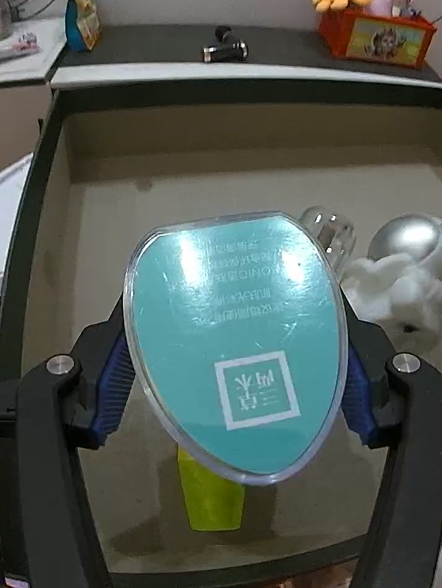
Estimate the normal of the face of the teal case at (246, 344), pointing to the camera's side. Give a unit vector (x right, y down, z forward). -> (0.00, -0.42, -0.91)
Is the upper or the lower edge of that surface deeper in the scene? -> Upper
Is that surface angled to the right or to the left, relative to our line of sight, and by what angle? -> Right by 4 deg
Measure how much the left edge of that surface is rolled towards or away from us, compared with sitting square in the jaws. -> 0 deg
